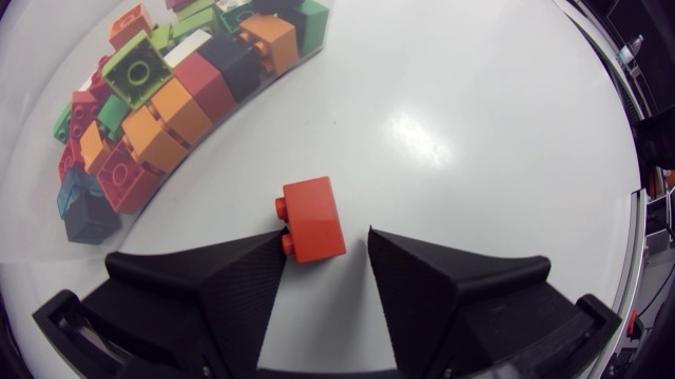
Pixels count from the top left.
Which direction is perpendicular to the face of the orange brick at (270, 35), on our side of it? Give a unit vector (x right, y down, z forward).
(0.70, 0.70, -0.11)
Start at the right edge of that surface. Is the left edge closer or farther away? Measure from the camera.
closer
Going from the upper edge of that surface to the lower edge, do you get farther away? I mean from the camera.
yes
